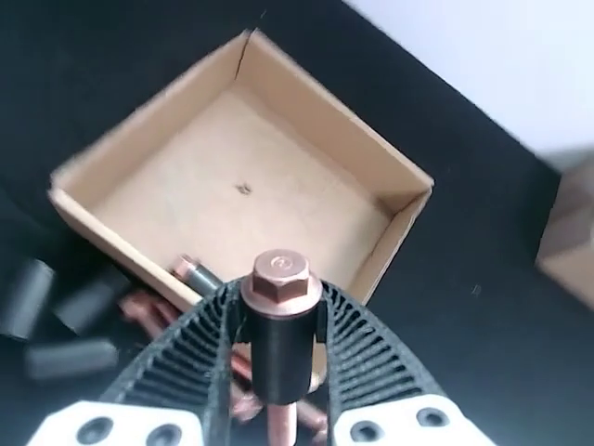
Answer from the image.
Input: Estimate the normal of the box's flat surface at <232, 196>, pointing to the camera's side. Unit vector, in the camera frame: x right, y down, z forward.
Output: (0.33, -0.37, -0.87)
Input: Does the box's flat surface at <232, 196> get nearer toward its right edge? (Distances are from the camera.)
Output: nope
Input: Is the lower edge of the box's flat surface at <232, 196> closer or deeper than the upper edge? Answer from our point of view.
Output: closer
